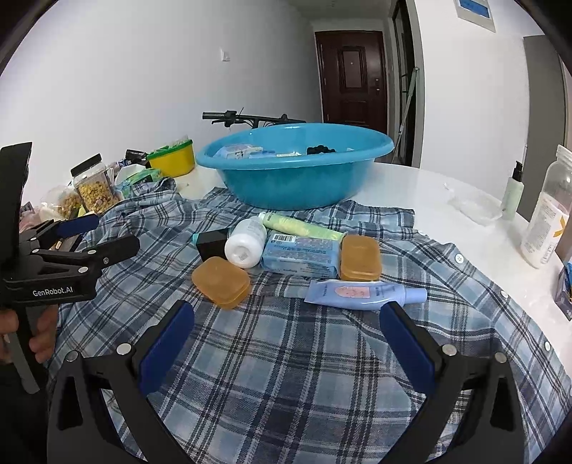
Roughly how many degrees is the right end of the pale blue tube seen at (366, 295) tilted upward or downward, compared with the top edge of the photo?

1° downward

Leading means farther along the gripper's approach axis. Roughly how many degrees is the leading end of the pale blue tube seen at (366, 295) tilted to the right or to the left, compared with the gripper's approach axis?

74° to the left

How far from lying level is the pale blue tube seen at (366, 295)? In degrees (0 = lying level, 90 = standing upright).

3°

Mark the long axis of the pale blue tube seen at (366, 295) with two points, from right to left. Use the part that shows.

(427, 294) and (305, 293)

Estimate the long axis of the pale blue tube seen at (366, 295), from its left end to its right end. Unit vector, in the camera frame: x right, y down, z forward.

x=0.96, y=0.00, z=-0.28

